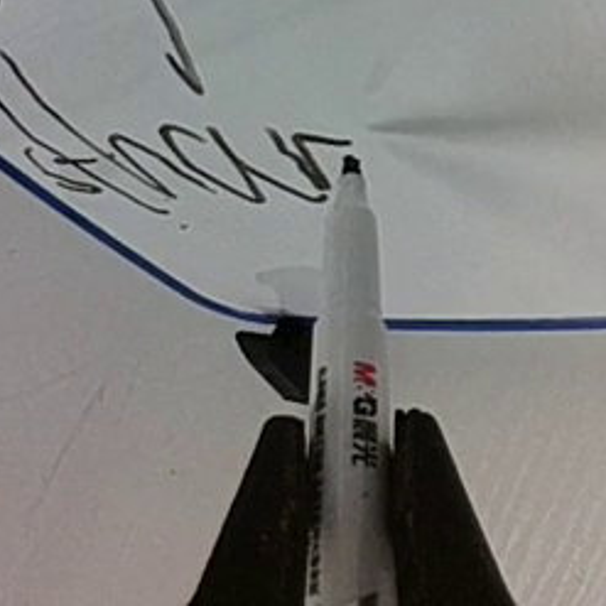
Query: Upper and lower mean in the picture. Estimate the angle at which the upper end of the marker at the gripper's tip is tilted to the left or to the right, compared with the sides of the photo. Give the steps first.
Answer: Ends: upper (350, 155); lower (353, 605)
Result: 0°
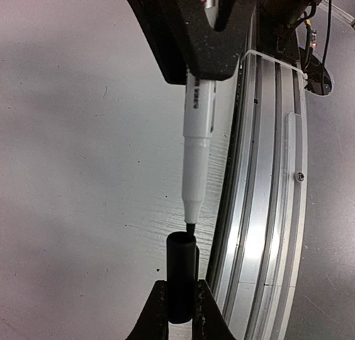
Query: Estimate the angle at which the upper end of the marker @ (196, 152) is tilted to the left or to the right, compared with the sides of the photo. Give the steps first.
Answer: Ends: upper (201, 73); lower (190, 232)
Result: 4° right
